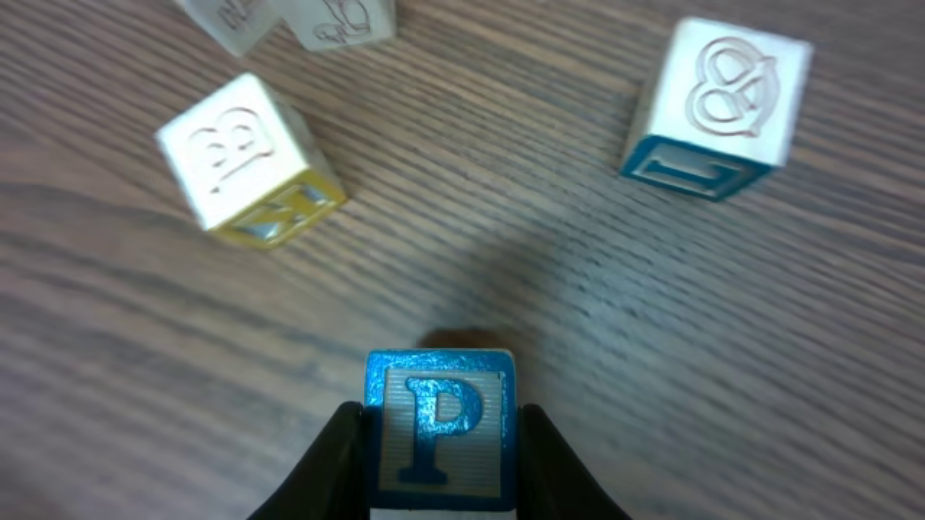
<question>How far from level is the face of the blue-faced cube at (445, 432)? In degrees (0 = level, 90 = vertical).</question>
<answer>6°</answer>
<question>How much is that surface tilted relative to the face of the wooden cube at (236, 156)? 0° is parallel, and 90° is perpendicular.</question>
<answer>8°</answer>
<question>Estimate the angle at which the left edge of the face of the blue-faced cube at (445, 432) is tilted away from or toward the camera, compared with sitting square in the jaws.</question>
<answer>3° away</answer>
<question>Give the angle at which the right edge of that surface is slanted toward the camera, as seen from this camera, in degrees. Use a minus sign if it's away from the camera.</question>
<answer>4</answer>
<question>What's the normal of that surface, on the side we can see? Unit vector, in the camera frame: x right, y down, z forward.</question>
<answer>x=-0.04, y=-0.22, z=-0.97</answer>
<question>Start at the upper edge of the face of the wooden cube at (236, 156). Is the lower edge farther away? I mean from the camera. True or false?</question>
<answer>false</answer>
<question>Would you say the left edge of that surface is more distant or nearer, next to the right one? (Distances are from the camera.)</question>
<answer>more distant</answer>
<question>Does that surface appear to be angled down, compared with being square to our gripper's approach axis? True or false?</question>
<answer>false</answer>
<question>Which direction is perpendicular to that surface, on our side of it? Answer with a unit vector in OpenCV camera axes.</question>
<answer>x=-0.12, y=-0.11, z=-0.99</answer>
